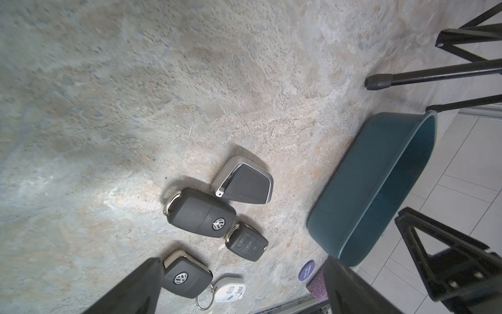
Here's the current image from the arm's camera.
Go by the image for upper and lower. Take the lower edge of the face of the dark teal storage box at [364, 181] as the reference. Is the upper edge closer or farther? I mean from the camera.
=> Farther
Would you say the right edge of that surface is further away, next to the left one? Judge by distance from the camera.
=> No
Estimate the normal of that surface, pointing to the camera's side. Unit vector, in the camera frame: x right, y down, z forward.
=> (-0.76, -0.41, -0.50)
